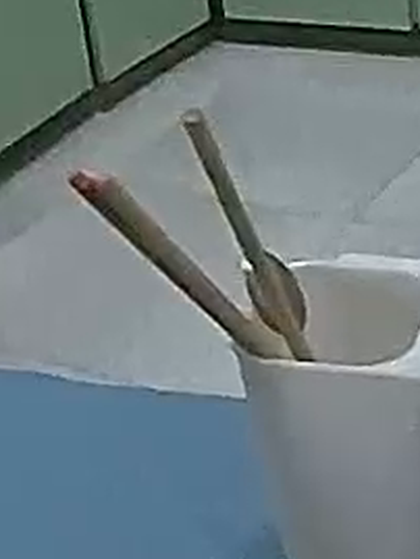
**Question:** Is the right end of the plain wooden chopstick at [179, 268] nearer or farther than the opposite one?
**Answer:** Farther

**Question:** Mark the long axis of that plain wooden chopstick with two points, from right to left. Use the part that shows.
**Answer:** [281, 365] and [80, 168]

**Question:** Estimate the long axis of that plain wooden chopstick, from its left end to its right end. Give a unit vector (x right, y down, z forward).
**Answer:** [0.59, 0.59, 0.55]

